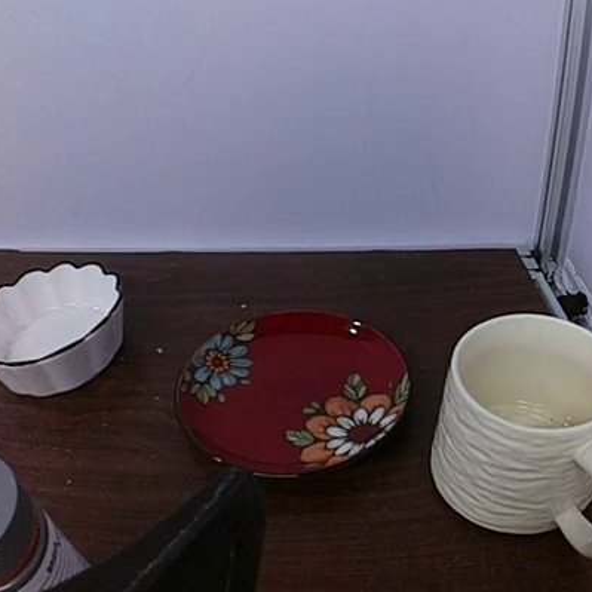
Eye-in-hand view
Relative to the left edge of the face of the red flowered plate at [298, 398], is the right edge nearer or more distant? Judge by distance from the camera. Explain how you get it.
Normal (right, down, forward): [-0.08, -0.83, -0.56]
Result: Nearer.

